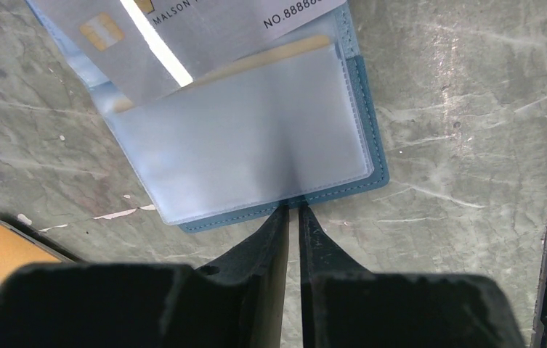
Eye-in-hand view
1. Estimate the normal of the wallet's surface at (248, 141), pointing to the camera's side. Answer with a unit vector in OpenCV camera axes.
x=-0.13, y=0.46, z=-0.88
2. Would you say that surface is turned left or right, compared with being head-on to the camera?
Left.
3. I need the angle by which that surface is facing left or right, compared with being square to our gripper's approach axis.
2 degrees left.
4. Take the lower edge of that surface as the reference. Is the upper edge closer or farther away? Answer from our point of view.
Closer.
